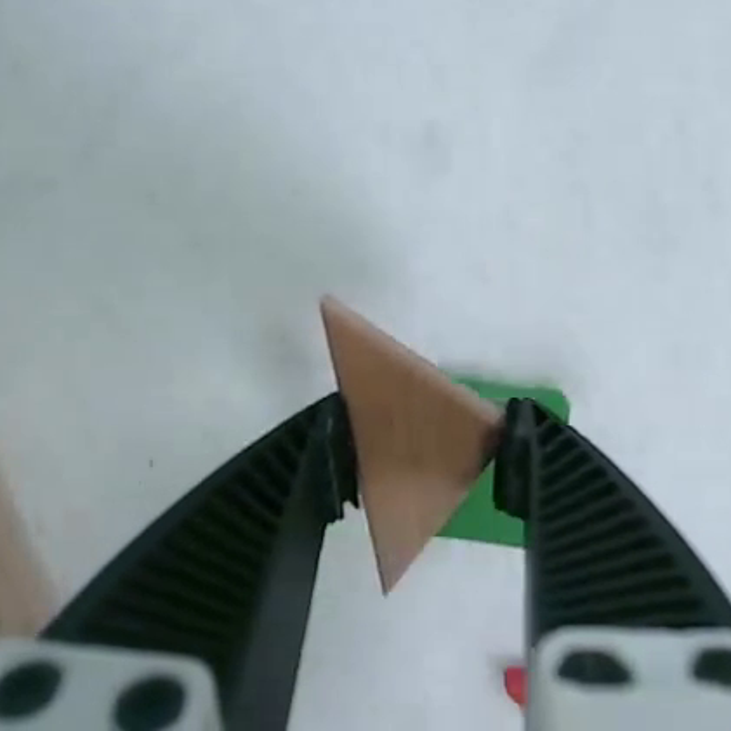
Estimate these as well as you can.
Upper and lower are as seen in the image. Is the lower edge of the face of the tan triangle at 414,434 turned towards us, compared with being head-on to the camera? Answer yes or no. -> No.
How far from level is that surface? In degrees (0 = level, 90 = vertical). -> 8 degrees.
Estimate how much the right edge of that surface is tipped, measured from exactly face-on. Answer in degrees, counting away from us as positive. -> -7
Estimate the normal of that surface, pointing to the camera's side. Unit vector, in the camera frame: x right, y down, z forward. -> x=-0.17, y=0.29, z=-0.94
